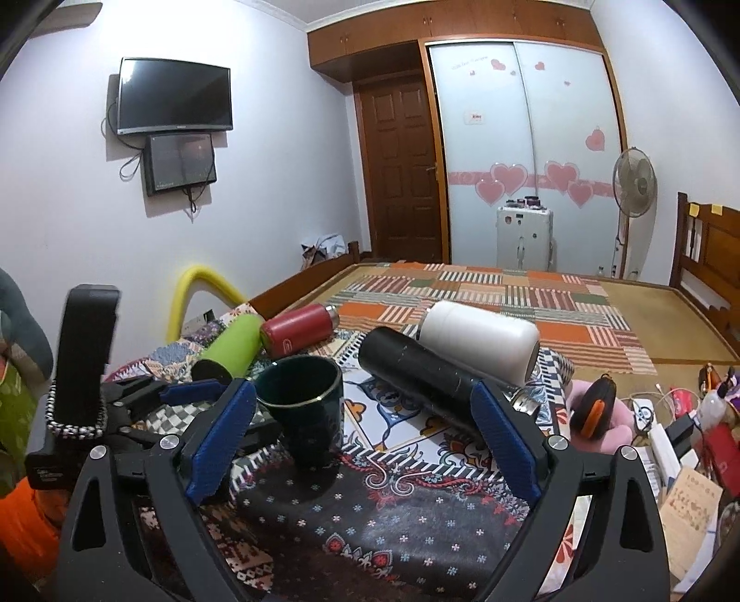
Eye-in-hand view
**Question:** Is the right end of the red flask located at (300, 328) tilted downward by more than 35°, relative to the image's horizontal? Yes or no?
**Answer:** No.

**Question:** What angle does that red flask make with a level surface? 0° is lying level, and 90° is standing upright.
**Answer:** 1°.

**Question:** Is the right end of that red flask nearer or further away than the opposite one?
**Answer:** Further away.

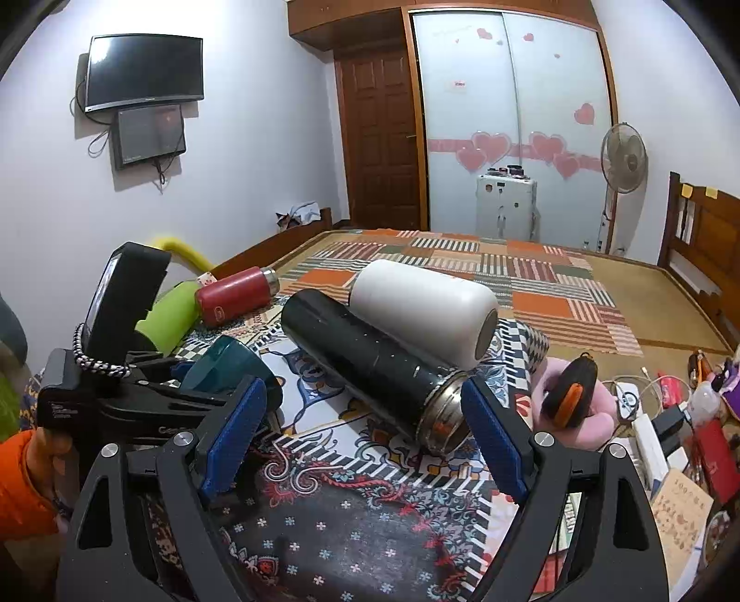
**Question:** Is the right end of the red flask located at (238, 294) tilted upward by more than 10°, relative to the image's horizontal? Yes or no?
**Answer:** Yes.

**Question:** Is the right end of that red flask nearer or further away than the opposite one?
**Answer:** Further away.

